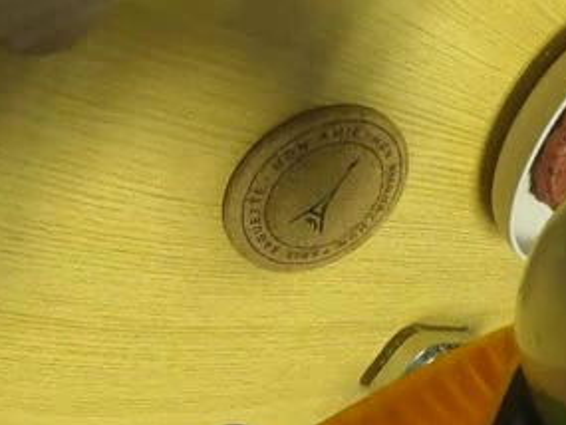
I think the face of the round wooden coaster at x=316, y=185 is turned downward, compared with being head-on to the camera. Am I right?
Yes.
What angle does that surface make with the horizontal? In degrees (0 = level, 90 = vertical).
1 degree.
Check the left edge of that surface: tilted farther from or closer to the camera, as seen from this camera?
Closer.
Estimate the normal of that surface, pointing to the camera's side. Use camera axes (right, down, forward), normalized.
(0.49, 0.54, -0.68)
